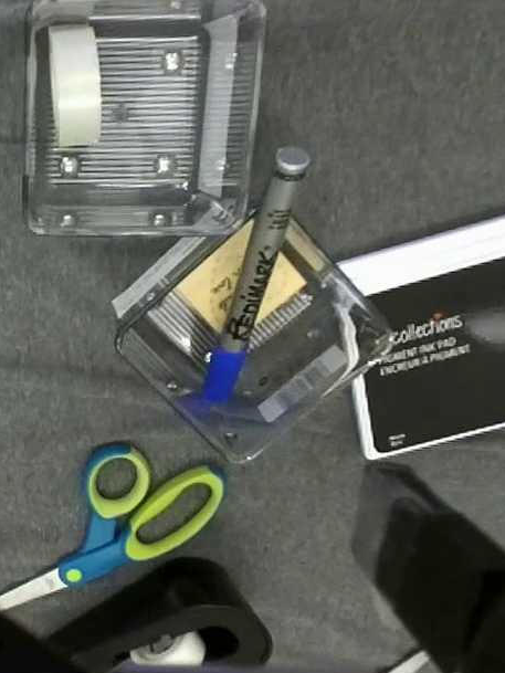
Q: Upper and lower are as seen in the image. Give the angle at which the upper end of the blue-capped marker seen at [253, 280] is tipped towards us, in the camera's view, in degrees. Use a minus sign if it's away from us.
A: 49
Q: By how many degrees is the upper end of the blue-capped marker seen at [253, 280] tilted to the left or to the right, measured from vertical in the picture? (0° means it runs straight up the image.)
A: 18° to the right
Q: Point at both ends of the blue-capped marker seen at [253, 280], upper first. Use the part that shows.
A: [297, 147] and [213, 402]
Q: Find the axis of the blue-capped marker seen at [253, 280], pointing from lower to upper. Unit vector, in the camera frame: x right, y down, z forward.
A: x=0.20, y=-0.60, z=-0.78
